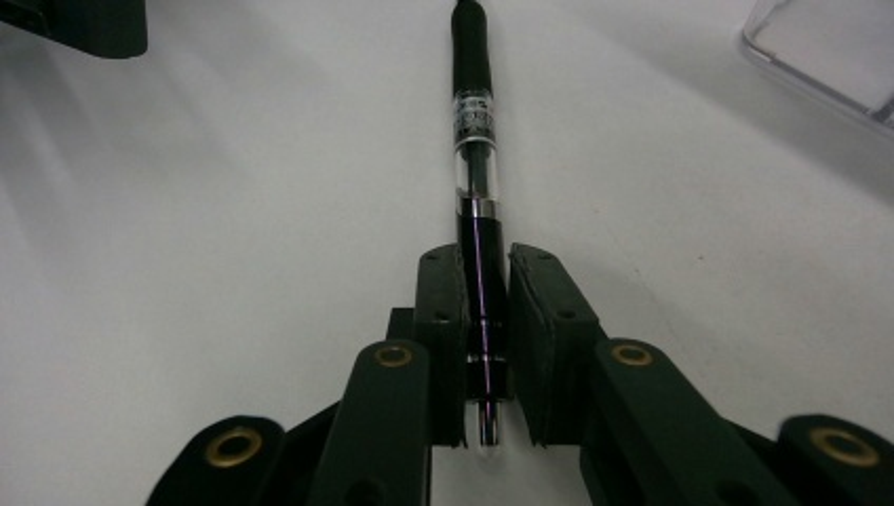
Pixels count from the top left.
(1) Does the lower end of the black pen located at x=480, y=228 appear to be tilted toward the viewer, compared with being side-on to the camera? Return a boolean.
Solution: true
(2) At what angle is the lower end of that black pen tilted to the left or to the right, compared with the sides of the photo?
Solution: 4 deg right
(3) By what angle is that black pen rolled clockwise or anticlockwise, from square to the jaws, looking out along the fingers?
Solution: 2 deg anticlockwise
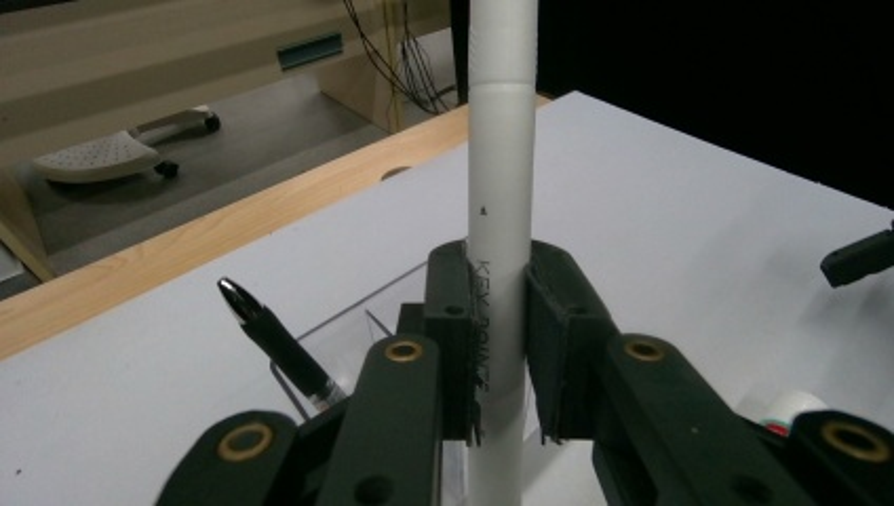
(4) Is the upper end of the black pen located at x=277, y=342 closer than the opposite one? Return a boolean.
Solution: true
